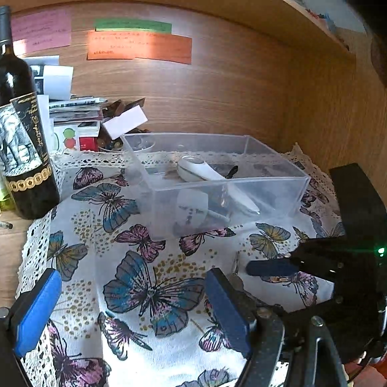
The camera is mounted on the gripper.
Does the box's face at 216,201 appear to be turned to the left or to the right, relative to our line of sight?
To the right.
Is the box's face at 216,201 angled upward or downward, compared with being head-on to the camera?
Downward.
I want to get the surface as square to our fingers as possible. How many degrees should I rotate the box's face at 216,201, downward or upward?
Turn it 29° upward.
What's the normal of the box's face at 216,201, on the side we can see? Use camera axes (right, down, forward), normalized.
x=0.41, y=0.61, z=-0.68
